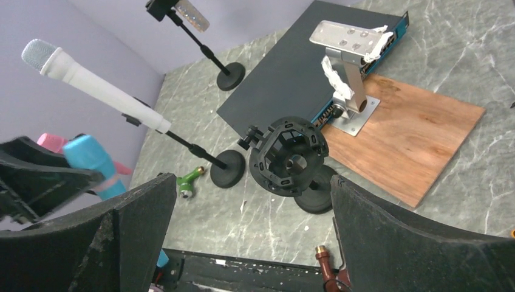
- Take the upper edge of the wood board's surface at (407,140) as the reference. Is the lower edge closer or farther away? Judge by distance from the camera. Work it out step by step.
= Normal (right, down, forward): [-0.51, -0.41, -0.76]
Result: closer
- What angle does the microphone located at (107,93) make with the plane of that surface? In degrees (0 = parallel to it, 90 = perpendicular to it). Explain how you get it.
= Ends: right (169,128); left (25,46)
Axis, left to right (right, down, forward): [0.67, 0.45, 0.59]
Other normal: [-0.51, -0.41, -0.76]
Result: 76°
